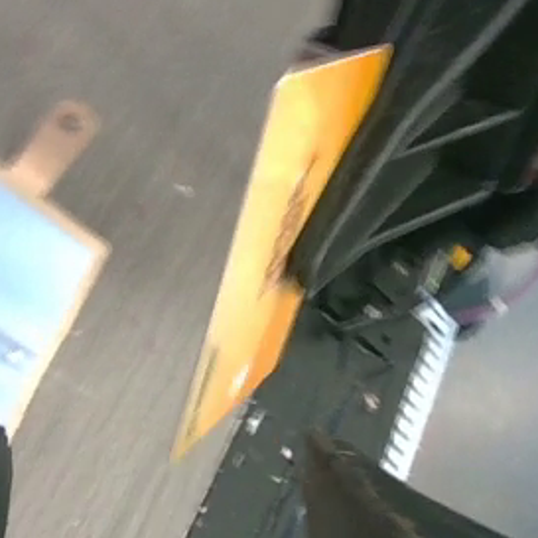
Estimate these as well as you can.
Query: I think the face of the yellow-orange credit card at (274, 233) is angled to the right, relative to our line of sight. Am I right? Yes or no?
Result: Yes.
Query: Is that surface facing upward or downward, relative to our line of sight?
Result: Downward.
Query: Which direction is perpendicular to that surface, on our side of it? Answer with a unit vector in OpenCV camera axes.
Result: [0.86, 0.41, -0.31]
